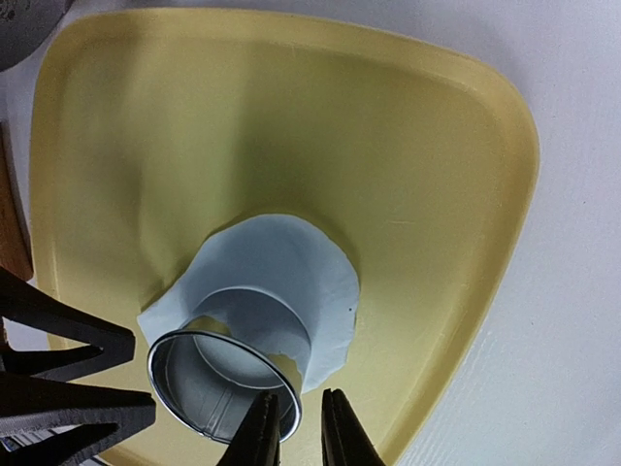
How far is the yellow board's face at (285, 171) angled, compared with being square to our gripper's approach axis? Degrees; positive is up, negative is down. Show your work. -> Normal (right, down, forward): [-0.15, 0.27, -0.95]
Fingers: [-0.02, -0.44, 0.90]
Result: 10
